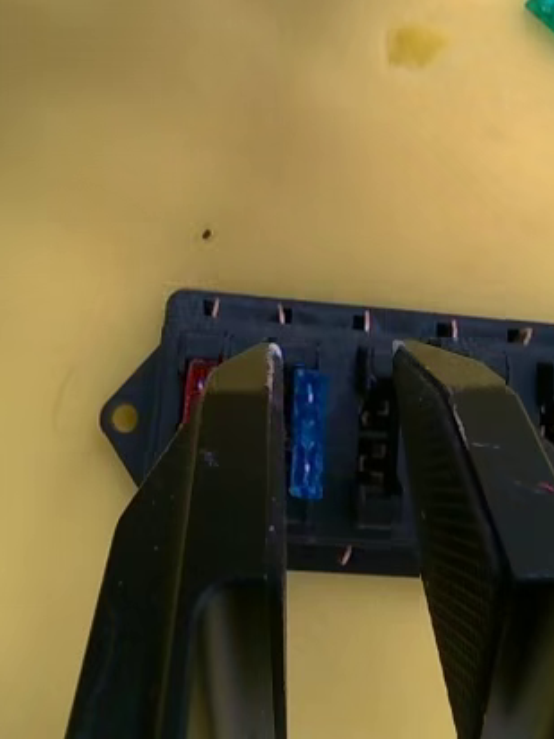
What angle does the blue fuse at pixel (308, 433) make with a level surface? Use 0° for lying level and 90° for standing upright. 7 deg
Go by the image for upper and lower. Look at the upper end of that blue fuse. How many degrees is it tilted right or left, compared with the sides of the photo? right by 1 deg
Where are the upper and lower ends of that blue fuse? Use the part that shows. (309, 368) and (307, 499)
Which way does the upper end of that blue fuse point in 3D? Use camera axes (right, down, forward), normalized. [0.03, -0.98, 0.17]
